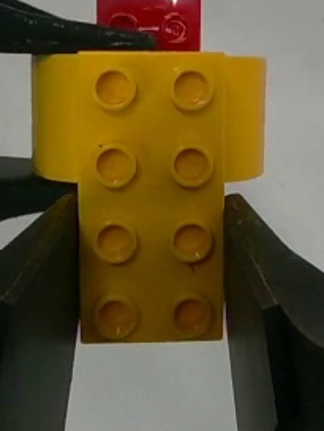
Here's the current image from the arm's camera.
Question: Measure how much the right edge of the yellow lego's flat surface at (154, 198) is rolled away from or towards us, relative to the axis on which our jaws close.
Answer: Away by 4 degrees.

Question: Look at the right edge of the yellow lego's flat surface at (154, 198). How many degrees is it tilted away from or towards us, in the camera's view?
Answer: Away by 2 degrees.

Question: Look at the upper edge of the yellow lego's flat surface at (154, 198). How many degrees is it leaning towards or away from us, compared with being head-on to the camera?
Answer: Towards by 11 degrees.

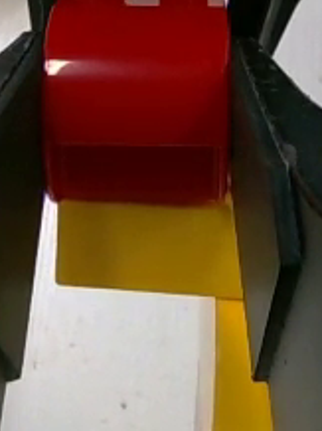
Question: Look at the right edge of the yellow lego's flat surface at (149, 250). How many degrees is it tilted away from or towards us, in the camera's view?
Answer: Towards by 7 degrees.

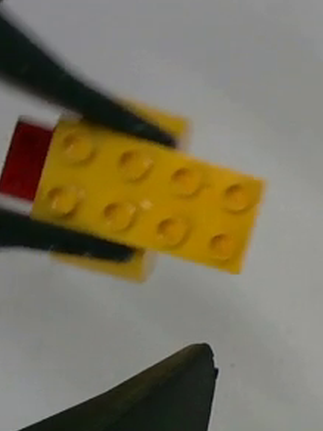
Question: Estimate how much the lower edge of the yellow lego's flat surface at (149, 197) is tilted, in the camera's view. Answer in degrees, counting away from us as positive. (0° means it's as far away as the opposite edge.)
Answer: -4

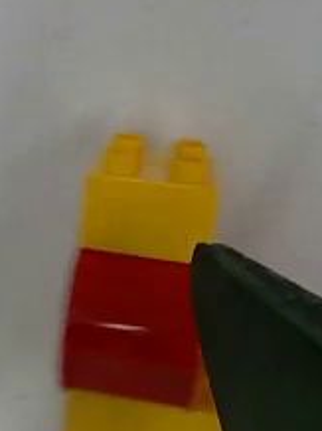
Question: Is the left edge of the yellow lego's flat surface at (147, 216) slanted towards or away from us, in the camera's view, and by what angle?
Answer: Away by 1 degree.

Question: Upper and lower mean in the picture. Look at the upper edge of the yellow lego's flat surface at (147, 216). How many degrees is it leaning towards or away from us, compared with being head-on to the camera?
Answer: Towards by 7 degrees.

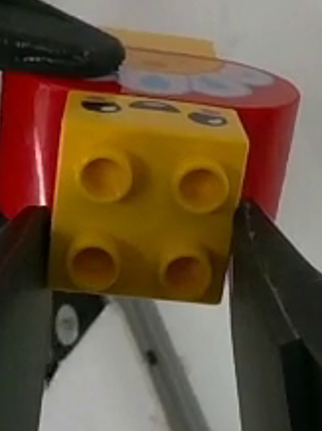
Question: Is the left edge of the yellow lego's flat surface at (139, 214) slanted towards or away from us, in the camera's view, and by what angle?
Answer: Towards by 1 degree.

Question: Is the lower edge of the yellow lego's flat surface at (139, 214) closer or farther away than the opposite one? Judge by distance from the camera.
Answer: Farther away.

